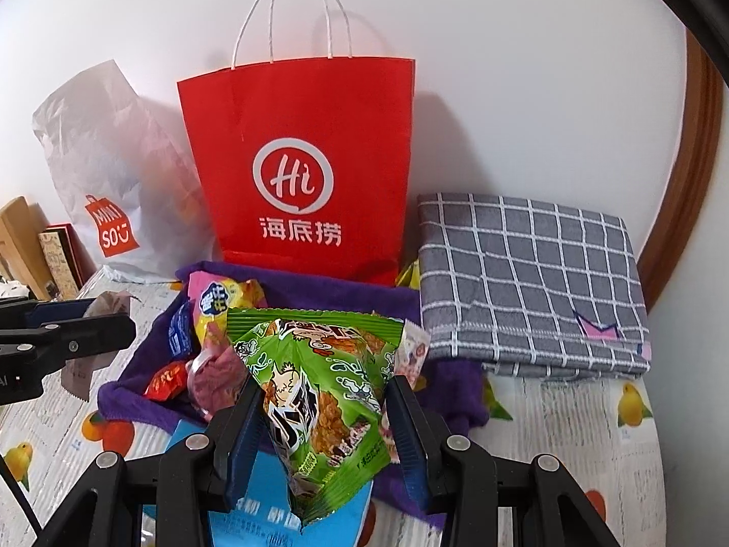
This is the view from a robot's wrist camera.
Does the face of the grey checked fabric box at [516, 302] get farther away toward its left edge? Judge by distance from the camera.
no

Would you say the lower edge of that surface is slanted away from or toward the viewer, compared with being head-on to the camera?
toward

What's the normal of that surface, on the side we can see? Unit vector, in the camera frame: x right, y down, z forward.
x=0.08, y=-0.66, z=-0.75

